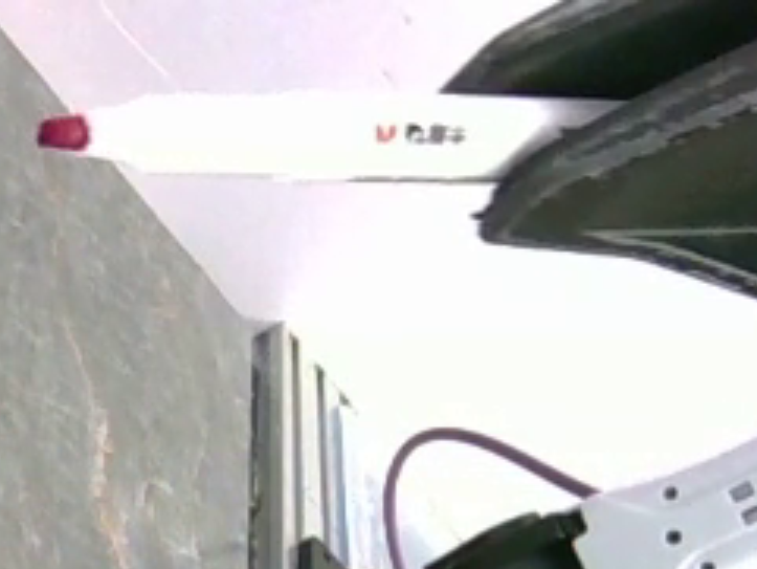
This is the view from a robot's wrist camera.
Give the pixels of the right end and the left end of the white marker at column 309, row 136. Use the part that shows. column 607, row 138 and column 39, row 135
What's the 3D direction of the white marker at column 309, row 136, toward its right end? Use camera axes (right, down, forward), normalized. [0.75, 0.01, 0.66]
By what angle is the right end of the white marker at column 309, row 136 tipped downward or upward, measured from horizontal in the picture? 0 degrees.
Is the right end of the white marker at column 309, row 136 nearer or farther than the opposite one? Farther.
